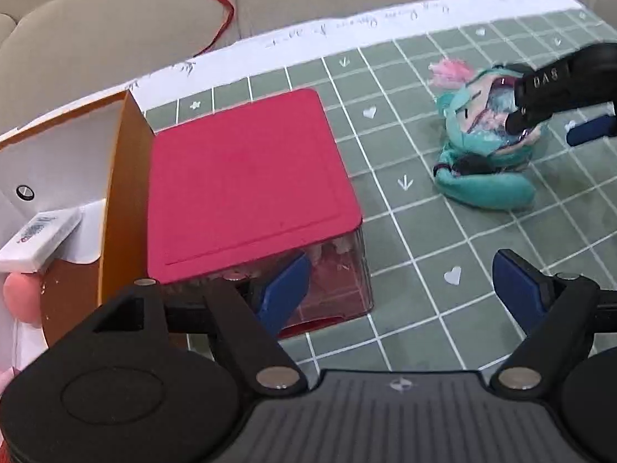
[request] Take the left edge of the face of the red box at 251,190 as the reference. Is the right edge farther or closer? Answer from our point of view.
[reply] Closer.
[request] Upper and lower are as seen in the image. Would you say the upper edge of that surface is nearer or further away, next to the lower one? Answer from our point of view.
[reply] Further away.
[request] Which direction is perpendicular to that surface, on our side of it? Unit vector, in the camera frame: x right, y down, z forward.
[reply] x=-0.18, y=-0.51, z=-0.84
